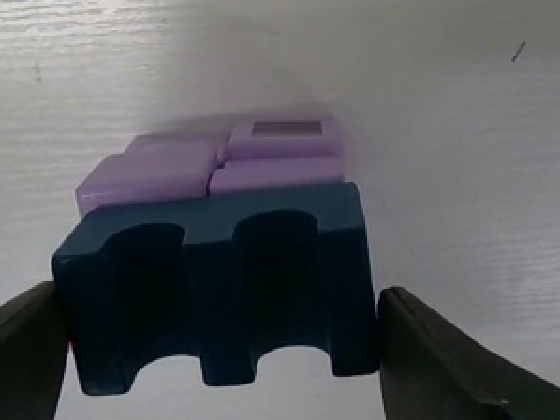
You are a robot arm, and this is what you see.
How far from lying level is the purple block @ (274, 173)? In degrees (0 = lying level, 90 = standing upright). 5°
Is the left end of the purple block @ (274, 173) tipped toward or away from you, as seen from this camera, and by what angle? 2° toward
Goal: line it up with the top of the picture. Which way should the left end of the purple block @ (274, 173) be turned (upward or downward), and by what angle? turn it 5° up
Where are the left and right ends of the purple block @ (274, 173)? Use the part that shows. (207, 179) and (342, 167)
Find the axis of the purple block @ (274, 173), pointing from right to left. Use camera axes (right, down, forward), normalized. (-1.00, 0.09, -0.04)
